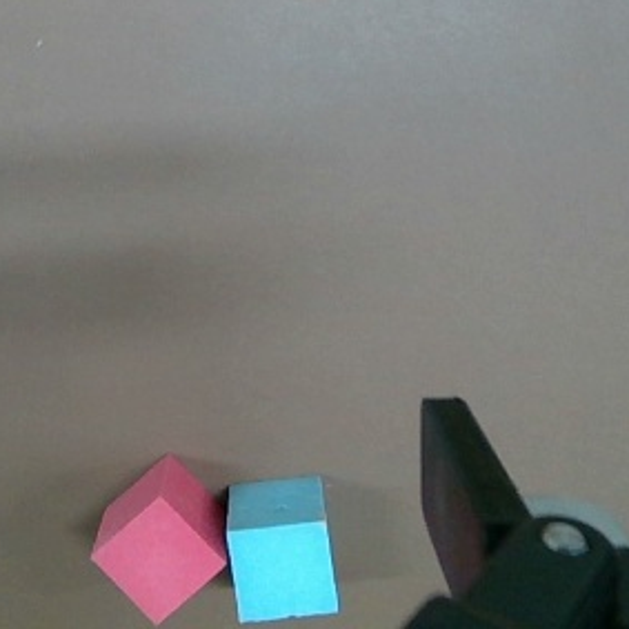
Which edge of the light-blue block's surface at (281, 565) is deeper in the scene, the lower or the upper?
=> lower
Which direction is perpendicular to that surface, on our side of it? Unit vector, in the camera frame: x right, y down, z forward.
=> [0.09, 0.28, -0.96]
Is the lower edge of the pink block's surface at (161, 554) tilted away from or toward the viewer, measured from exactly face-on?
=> away
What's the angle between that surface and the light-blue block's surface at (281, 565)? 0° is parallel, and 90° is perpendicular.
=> 1 degree
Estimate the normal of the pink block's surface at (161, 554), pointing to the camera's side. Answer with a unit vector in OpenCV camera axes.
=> [0.09, 0.30, -0.95]
